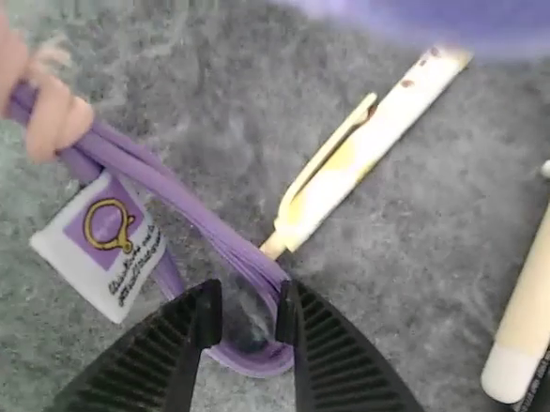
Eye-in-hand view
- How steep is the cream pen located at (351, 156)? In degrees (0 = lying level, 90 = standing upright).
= 0 deg
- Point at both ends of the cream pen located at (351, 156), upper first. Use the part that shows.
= (457, 43) and (263, 250)
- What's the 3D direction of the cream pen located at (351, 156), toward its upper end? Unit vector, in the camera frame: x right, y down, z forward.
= x=0.68, y=-0.73, z=-0.02
